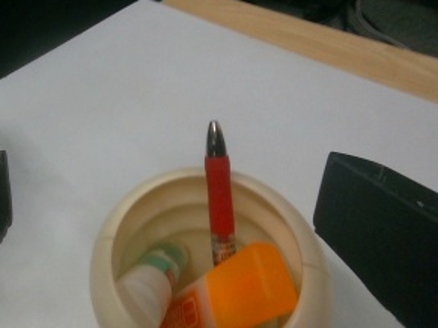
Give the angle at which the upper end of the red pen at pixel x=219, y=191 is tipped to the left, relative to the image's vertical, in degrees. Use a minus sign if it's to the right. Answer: 4
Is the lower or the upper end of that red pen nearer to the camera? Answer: the upper end
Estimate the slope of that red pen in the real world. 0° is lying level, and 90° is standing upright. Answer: 48 deg
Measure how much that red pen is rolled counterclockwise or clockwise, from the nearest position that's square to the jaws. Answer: 7 deg counterclockwise
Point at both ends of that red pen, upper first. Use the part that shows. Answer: x=213, y=122 and x=224, y=264
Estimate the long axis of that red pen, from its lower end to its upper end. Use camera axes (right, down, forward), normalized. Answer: [-0.07, -0.98, -0.18]
